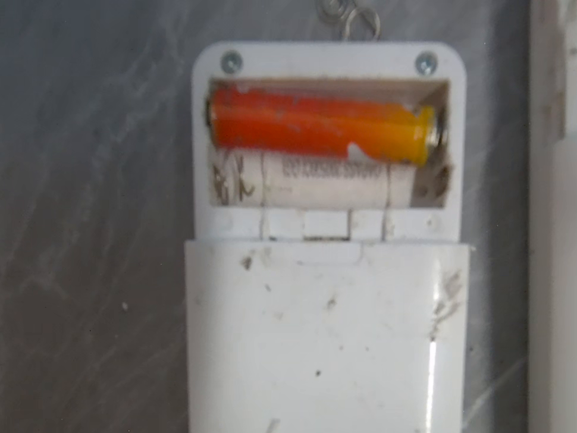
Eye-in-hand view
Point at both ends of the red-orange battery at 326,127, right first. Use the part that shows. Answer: 442,140 and 207,114
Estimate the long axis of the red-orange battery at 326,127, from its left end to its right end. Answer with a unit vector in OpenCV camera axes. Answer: x=0.98, y=0.09, z=-0.15
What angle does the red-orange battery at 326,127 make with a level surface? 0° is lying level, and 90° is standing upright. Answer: 6°
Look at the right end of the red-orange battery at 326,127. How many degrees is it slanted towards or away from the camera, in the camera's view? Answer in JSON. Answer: {"direction": "towards", "degrees": 5}
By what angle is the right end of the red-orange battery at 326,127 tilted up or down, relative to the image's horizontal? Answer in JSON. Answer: {"direction": "down", "degrees": 6}
